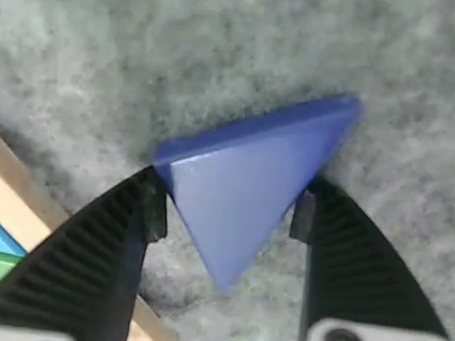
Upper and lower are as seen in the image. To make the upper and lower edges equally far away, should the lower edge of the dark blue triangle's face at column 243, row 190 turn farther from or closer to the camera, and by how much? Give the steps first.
Normal (right, down, forward): (0.02, 0.64, -0.77)
Result: turn it closer to the camera by 42 degrees
